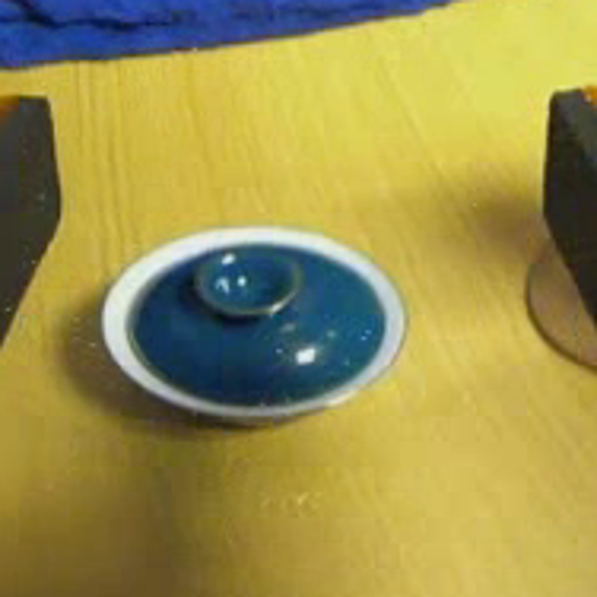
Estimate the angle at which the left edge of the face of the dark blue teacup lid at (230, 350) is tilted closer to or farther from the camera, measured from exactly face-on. 5° farther from the camera
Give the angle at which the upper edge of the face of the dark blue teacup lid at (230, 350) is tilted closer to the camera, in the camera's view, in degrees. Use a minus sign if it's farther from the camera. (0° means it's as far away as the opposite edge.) -13
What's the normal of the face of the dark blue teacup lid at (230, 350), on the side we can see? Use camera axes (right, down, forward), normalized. [-0.03, -0.29, -0.96]
